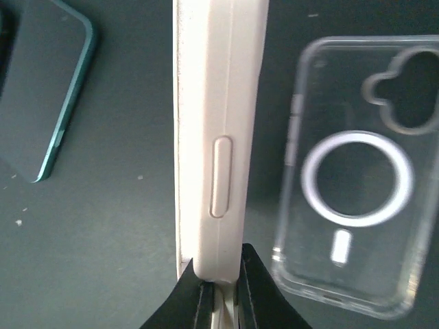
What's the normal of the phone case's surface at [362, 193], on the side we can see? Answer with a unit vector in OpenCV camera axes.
[-0.34, 0.13, -0.93]
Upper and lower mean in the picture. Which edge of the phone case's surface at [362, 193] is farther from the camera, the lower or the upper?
Lower
